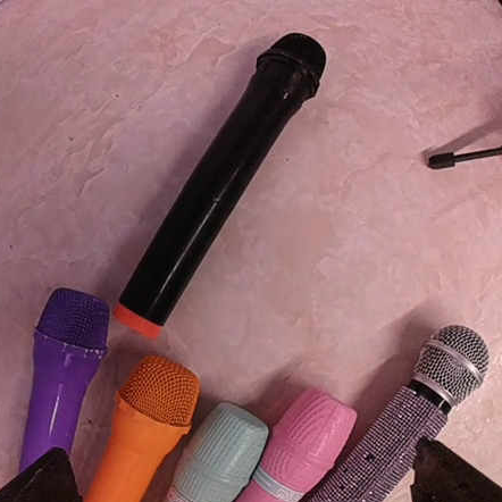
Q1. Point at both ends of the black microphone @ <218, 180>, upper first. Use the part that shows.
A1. <312, 38> and <131, 327>

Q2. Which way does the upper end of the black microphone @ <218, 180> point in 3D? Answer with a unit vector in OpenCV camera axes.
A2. x=0.49, y=-0.86, z=0.15

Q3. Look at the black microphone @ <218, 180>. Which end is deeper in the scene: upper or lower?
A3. Upper.

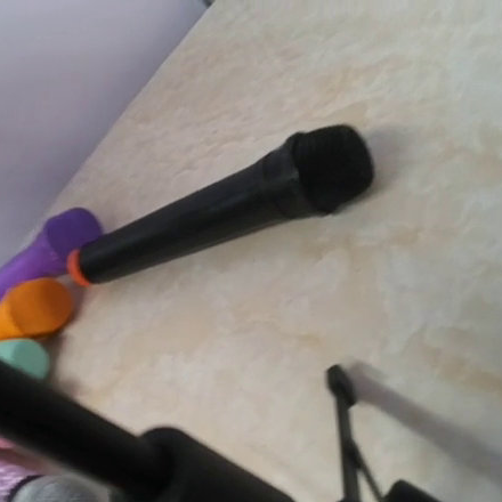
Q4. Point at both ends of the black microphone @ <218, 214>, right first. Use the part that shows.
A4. <369, 152> and <71, 276>

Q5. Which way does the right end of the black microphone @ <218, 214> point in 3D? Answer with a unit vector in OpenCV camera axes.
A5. x=0.78, y=-0.27, z=-0.56

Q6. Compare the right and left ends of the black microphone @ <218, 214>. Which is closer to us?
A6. Right.

